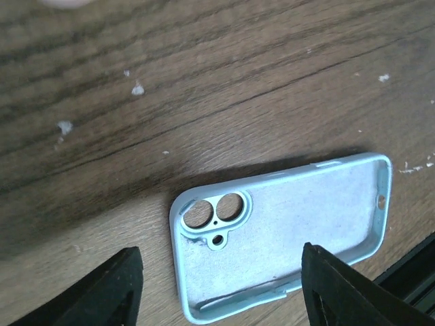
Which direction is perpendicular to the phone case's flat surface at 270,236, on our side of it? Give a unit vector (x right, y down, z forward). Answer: x=0.39, y=0.19, z=-0.90
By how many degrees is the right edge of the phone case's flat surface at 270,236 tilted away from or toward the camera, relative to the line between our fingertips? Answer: away from the camera by 24°
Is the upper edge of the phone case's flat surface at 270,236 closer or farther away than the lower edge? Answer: closer
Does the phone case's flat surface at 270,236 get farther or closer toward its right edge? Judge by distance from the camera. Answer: farther
